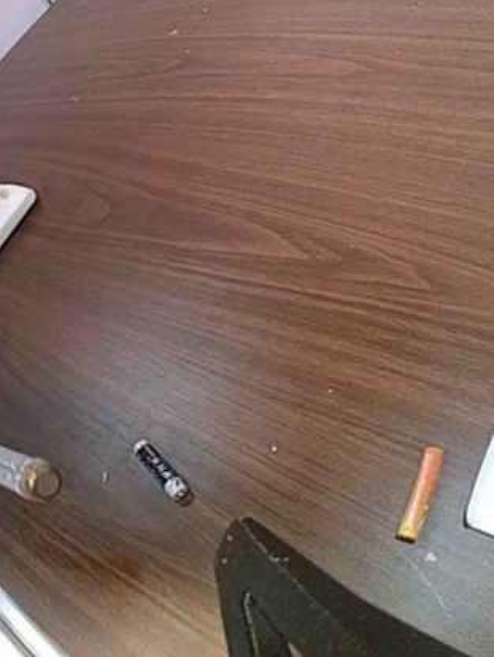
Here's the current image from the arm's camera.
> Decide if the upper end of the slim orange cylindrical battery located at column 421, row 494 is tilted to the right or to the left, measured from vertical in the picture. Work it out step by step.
Ends: upper column 436, row 447; lower column 405, row 541
Result: To the right
